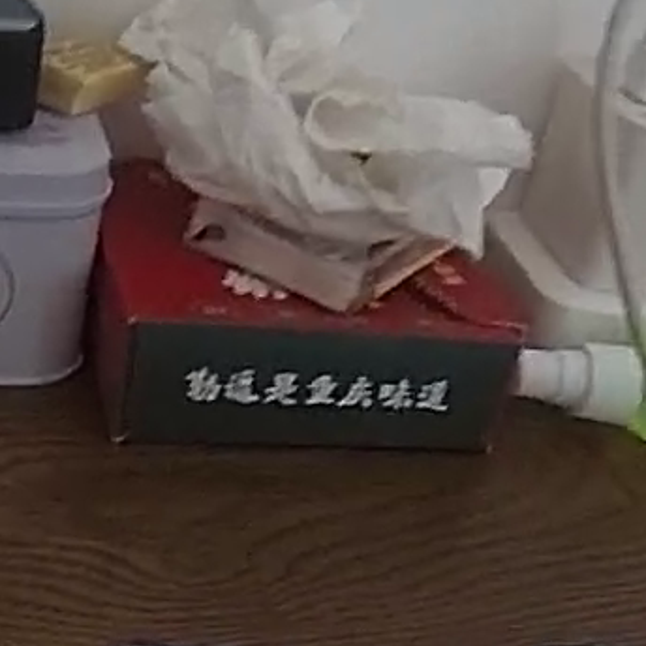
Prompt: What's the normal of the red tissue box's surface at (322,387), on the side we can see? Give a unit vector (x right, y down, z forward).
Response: x=0.28, y=0.36, z=-0.89

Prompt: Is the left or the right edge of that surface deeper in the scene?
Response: The right edge.

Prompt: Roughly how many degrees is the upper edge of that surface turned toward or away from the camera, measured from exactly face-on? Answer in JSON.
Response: {"direction": "toward", "degrees": 24}

